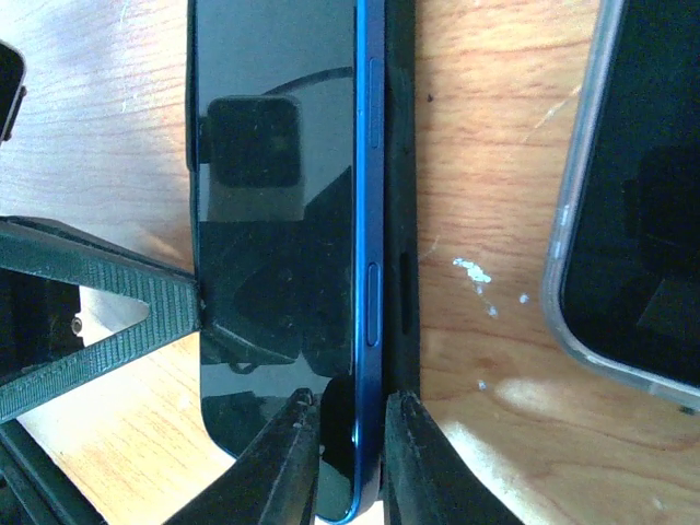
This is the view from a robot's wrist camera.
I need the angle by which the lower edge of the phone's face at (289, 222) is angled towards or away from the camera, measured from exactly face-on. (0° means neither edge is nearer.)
0 degrees

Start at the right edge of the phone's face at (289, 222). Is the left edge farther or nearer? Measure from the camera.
Farther

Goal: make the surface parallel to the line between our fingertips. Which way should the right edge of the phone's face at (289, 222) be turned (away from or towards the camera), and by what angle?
Turn it away from the camera by 38 degrees

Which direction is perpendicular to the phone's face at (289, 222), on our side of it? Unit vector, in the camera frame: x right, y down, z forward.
(-0.63, 0.07, -0.77)

